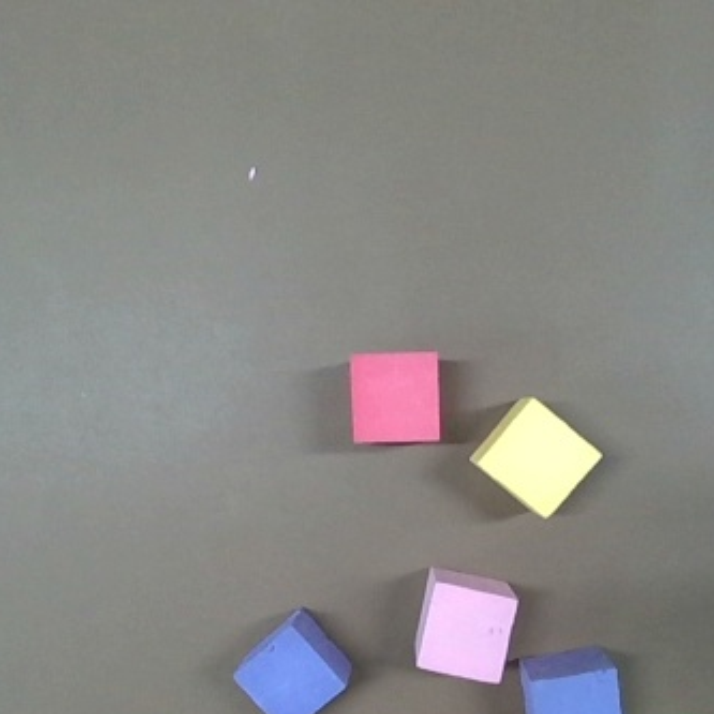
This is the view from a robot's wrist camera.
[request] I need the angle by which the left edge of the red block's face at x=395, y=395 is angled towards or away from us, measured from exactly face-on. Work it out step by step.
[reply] Normal (right, down, forward): (-0.04, -0.08, -1.00)
Result: 0°
